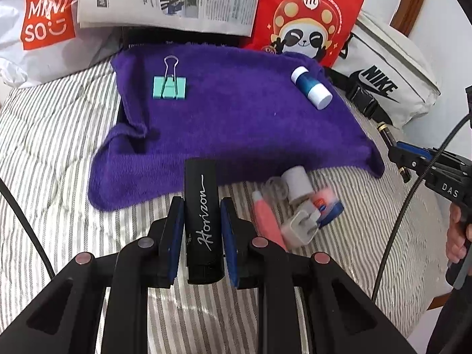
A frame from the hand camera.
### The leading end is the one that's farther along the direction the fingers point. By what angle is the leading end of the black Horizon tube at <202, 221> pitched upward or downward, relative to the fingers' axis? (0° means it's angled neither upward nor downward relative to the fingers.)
41° upward

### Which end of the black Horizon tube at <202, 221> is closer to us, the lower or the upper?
the lower end

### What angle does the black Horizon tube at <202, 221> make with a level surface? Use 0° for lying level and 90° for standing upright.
1°

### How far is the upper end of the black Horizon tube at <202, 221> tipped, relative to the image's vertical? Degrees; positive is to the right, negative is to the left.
-3

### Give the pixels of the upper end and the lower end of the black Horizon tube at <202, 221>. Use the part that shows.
<198, 158> and <205, 284>

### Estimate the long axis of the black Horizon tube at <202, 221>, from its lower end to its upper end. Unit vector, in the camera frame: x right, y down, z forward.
(-0.14, -0.90, 0.42)

